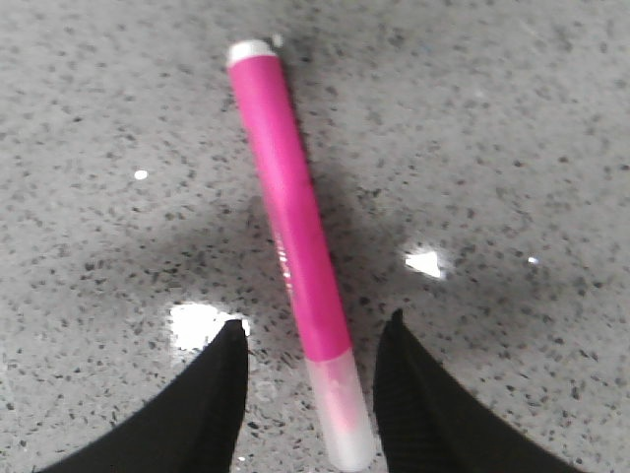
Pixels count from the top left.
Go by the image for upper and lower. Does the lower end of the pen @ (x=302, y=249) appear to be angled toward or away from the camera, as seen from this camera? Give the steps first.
Ends: lower (x=359, y=470); upper (x=248, y=39)
Axis, upper to lower (right, down, forward): [0.24, 0.96, 0.15]
Result: away
